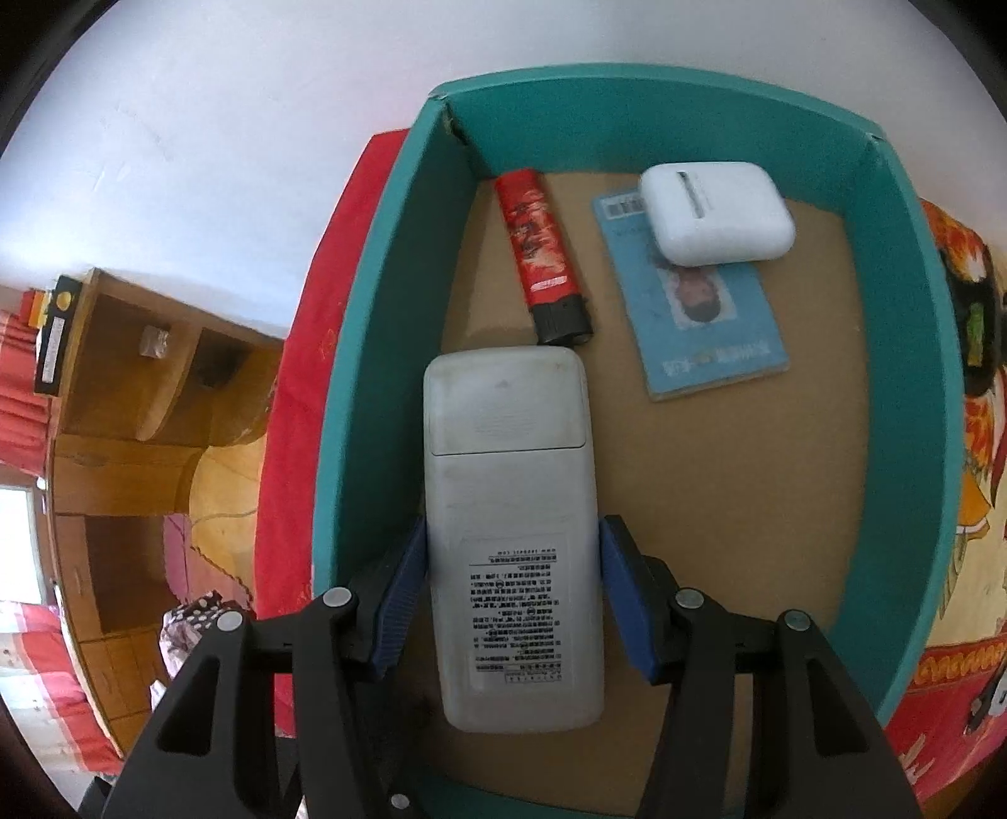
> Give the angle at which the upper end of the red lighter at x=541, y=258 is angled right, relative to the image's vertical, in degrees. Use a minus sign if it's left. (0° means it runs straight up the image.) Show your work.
Ends: upper x=512, y=171; lower x=567, y=347
Result: -17
